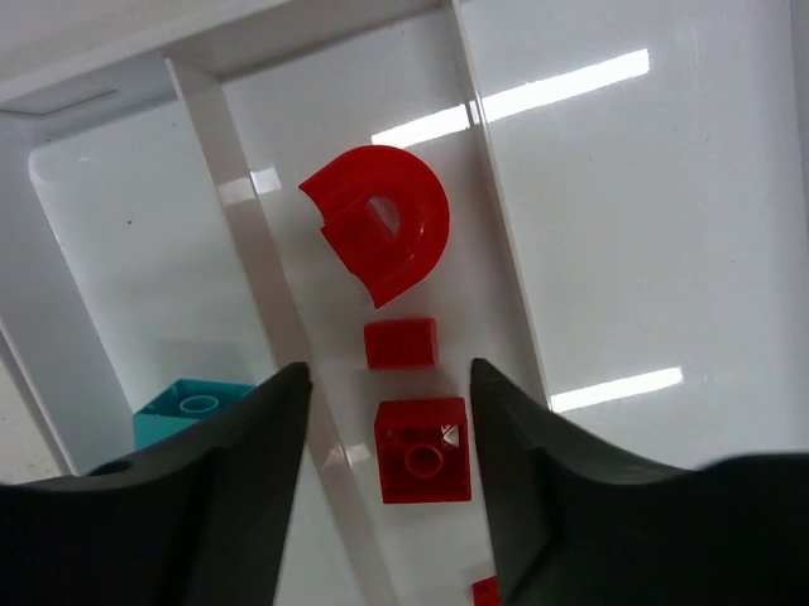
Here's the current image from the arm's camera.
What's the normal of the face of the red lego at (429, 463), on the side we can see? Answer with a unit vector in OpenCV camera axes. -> x=-0.09, y=0.16, z=-0.98
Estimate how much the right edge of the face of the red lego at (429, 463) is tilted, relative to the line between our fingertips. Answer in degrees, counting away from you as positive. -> -5
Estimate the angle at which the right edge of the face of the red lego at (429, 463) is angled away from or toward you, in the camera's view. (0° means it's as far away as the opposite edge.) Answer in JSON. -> {"direction": "toward", "degrees": 3}
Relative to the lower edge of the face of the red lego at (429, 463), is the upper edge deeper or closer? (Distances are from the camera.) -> closer
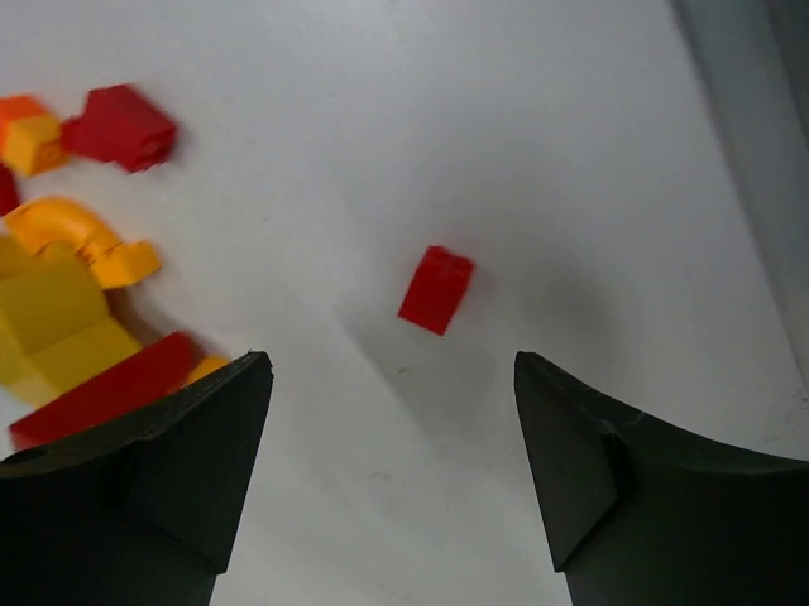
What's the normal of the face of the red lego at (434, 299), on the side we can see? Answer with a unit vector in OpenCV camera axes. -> x=-0.21, y=0.30, z=-0.93
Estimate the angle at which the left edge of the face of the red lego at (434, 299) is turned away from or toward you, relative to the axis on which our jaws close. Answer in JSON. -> {"direction": "away", "degrees": 12}
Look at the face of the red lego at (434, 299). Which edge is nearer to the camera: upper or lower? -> upper
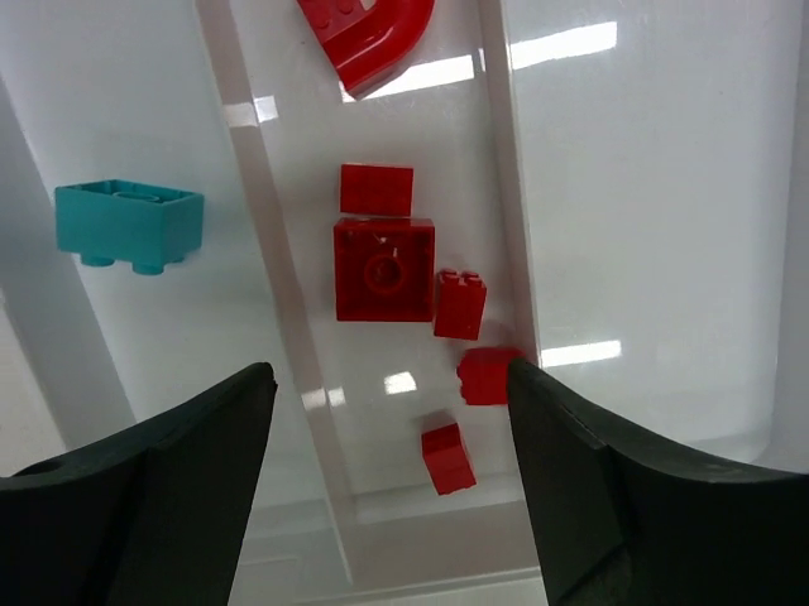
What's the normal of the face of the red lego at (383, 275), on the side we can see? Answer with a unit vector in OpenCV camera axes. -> x=0.00, y=0.27, z=-0.96
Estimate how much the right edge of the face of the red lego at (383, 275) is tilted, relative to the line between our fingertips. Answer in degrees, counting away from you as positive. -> 1
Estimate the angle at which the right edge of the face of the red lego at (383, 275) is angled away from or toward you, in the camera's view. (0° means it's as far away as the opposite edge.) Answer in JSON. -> {"direction": "toward", "degrees": 2}
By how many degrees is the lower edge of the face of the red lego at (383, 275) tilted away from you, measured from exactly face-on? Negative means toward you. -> 12
